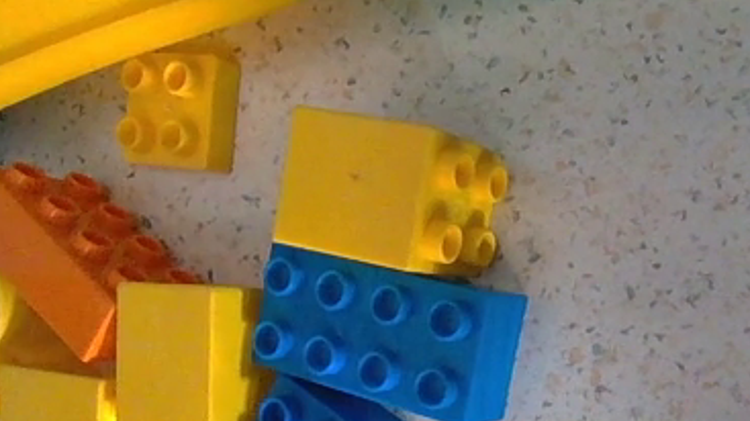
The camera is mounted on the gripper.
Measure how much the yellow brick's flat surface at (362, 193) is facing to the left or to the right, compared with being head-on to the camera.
37 deg left.
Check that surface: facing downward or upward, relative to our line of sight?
Up.
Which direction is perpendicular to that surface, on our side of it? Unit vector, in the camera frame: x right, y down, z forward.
(-0.58, -0.11, -0.81)
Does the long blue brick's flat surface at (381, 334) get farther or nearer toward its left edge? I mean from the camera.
Farther.
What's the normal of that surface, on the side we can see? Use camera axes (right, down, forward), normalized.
(-0.57, -0.09, -0.81)
